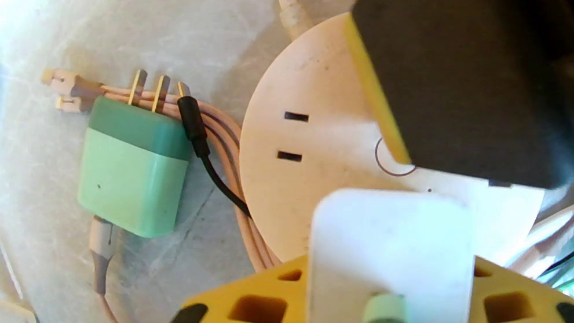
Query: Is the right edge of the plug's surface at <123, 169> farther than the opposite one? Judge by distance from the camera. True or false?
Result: False.
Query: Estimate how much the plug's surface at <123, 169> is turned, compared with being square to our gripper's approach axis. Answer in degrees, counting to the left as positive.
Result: 2
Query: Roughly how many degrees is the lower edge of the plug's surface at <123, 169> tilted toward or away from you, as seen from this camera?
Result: Toward by 3 degrees.
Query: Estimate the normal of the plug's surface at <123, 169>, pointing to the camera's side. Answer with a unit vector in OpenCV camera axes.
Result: x=-0.19, y=-0.05, z=-0.98
